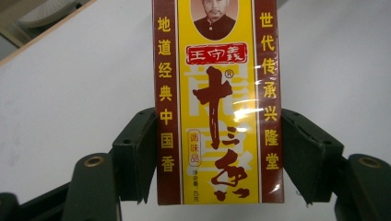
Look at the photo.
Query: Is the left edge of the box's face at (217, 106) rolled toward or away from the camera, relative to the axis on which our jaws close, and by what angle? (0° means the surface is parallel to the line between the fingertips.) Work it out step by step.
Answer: Normal (right, down, forward): x=-0.05, y=-0.01, z=-1.00
Line between the fingertips: x=1.00, y=0.00, z=0.00
Result: away from the camera by 3 degrees
